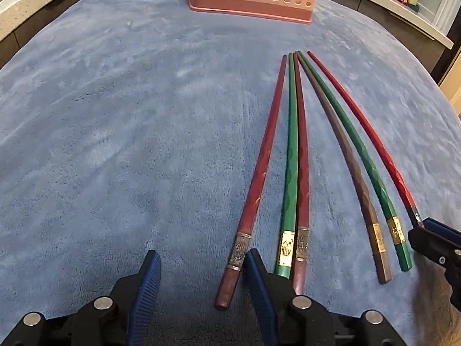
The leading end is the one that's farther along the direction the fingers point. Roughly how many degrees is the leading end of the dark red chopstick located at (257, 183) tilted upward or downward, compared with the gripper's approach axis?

44° upward

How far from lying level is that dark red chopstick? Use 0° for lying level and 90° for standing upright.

1°

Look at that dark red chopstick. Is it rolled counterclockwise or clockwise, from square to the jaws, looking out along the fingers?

clockwise

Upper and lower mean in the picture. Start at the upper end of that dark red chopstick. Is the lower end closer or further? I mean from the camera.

closer

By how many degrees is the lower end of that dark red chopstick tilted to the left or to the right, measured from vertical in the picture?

14° to the left

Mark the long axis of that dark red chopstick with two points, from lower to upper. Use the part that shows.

(219, 310) and (285, 55)

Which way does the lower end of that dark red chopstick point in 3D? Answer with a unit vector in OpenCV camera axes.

(-0.27, 0.78, -0.57)

